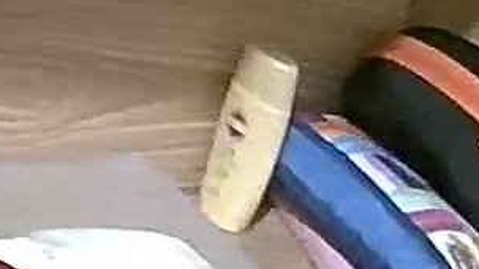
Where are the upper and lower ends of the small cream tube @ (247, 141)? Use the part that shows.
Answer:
(272, 52) and (219, 230)
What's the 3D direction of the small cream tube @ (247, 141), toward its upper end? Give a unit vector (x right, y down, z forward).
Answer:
(0.29, -0.90, -0.33)
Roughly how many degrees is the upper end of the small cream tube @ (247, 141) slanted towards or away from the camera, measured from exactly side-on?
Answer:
20° towards.
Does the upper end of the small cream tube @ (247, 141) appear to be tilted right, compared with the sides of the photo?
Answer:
Yep.
